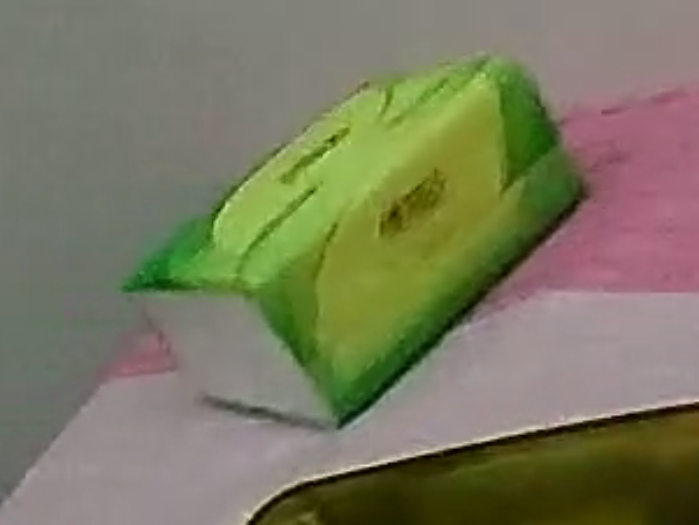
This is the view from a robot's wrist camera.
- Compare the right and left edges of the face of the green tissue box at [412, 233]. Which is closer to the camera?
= The left edge.
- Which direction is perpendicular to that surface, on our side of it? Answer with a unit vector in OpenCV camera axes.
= [0.53, -0.01, -0.85]
